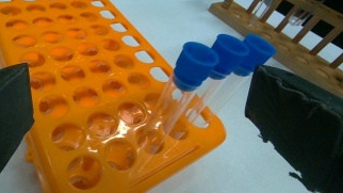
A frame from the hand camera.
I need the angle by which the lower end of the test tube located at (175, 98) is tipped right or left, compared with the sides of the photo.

Left by 30°

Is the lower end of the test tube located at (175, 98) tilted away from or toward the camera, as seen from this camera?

Away

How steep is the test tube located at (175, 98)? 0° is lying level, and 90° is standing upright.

84°

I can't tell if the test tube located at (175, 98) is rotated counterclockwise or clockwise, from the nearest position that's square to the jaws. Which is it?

Clockwise

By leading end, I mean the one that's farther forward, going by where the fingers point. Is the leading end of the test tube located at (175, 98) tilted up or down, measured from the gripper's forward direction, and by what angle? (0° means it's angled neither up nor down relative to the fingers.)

Down by 61°

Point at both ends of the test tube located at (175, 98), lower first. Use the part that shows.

(145, 150) and (205, 46)

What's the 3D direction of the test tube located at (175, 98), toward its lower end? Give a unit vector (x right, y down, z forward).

[-0.32, 0.58, 0.75]

